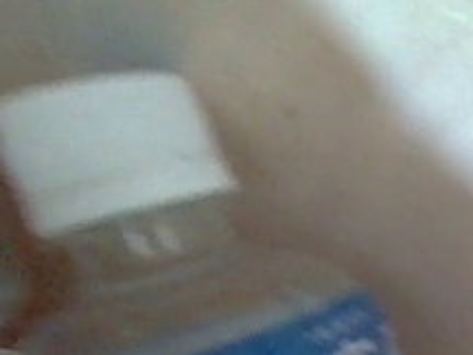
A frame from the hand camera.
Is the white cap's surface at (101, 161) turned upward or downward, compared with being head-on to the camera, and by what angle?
downward by 7 degrees
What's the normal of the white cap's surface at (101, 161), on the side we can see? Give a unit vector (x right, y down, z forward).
[-0.03, 0.13, -0.99]
